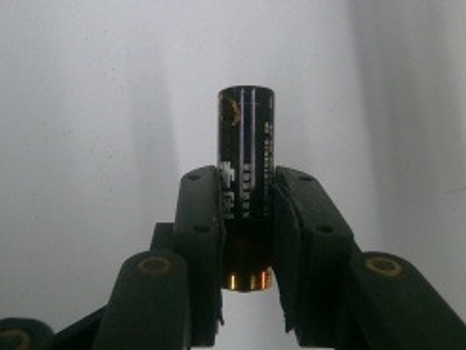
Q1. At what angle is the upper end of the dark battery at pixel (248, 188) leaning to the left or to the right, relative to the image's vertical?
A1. 1° to the left

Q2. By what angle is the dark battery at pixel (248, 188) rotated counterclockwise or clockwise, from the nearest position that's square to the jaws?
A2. 2° counterclockwise

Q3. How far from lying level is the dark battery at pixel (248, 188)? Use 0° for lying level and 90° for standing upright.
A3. 1°

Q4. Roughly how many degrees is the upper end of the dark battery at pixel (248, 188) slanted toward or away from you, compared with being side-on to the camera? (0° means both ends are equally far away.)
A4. 4° toward me

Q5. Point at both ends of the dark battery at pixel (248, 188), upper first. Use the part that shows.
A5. (246, 86) and (250, 290)

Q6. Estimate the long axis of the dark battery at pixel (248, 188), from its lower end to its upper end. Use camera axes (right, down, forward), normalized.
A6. x=-0.02, y=-1.00, z=-0.04

